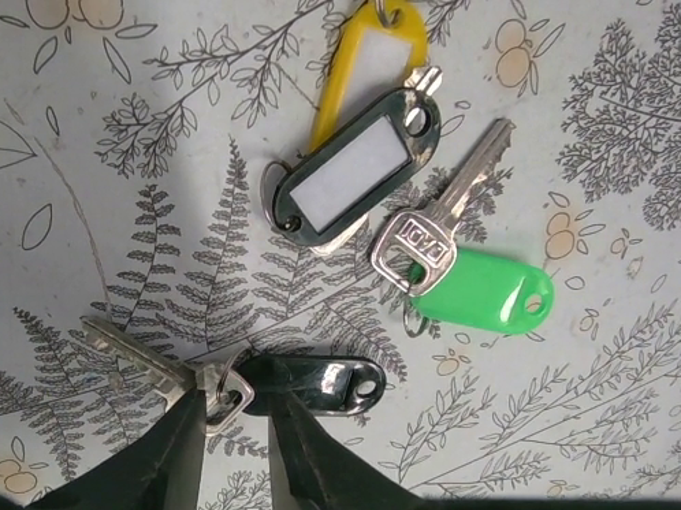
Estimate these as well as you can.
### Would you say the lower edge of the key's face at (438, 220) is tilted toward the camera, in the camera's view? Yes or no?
no

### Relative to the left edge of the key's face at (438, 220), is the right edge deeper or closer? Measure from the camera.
deeper

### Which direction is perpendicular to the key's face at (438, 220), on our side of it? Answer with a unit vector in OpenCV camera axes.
x=0.35, y=0.20, z=-0.91

